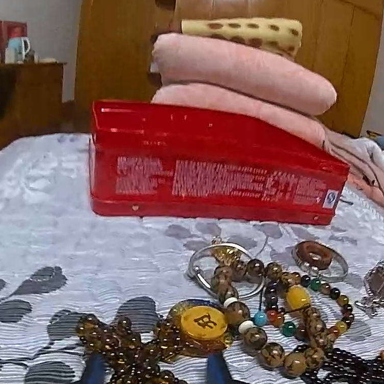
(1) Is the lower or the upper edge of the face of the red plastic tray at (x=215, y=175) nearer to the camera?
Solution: upper
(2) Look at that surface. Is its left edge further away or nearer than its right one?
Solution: nearer
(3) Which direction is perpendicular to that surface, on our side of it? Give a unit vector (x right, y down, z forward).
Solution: [0.29, 0.39, -0.87]
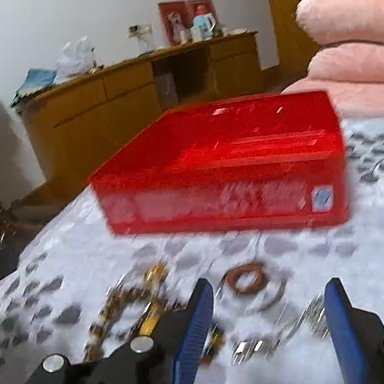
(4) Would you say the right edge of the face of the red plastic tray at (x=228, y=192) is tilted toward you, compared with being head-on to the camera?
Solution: yes
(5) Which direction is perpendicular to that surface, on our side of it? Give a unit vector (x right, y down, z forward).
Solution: [-0.31, 0.50, -0.81]
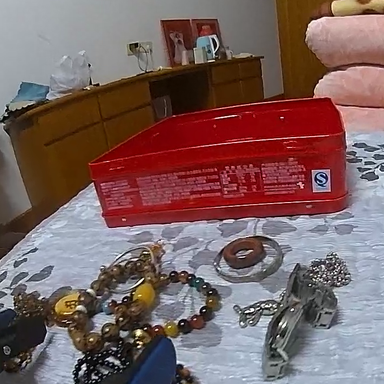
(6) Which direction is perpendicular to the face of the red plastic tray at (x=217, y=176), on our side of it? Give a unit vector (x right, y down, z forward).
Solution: [-0.31, 0.39, -0.86]
